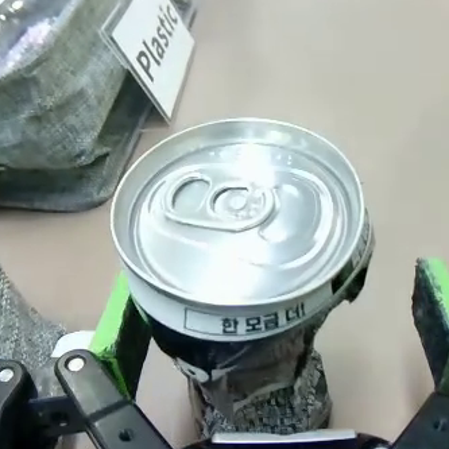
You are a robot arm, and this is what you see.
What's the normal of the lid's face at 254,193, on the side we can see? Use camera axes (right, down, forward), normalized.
[-0.13, -0.63, -0.77]

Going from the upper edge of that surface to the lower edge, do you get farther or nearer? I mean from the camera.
Nearer

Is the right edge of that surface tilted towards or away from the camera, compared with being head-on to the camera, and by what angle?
Towards the camera by 6 degrees

